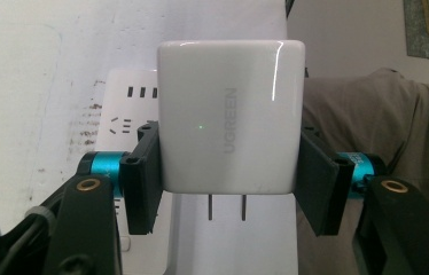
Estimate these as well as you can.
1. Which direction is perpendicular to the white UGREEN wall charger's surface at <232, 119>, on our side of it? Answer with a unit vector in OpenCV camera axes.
(-0.01, 0.21, -0.98)
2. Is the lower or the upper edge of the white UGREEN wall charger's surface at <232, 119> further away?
the lower edge
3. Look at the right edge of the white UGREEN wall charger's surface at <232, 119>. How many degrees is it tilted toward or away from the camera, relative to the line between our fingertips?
toward the camera by 3 deg
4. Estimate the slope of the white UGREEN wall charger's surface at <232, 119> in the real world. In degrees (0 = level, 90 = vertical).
28 deg
